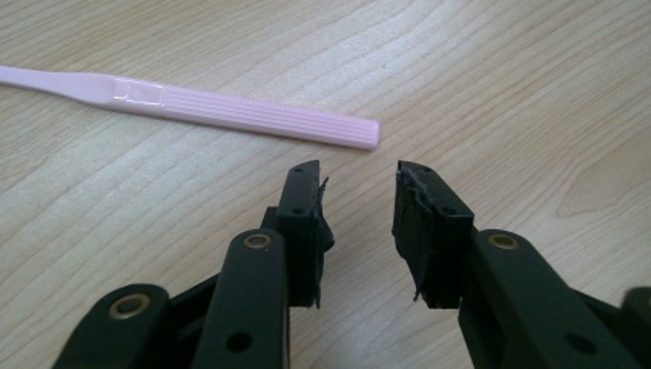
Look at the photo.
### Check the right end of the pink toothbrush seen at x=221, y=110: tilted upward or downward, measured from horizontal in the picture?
Downward.

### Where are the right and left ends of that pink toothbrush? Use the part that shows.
x=379, y=137 and x=0, y=73

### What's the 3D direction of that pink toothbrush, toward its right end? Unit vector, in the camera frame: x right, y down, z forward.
[0.98, 0.14, 0.13]

